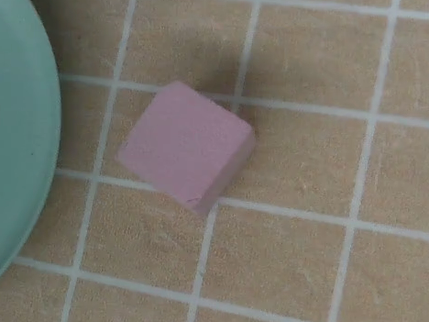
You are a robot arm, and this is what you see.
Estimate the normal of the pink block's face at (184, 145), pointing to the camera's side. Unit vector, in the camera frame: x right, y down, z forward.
x=-0.10, y=-0.17, z=-0.98
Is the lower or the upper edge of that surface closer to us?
The lower edge.
